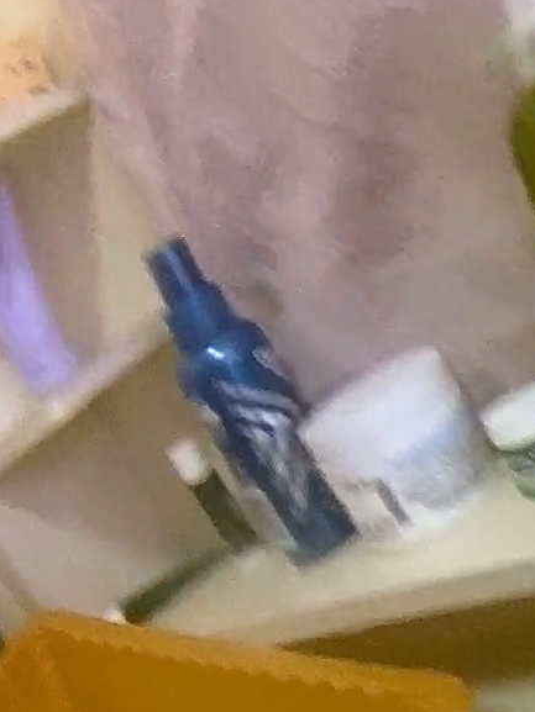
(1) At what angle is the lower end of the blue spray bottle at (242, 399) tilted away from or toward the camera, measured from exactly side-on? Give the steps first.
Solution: Ends: lower (331, 552); upper (165, 242)
Axis, upper to lower (right, down, forward): x=0.50, y=0.87, z=-0.02
Result: 0°
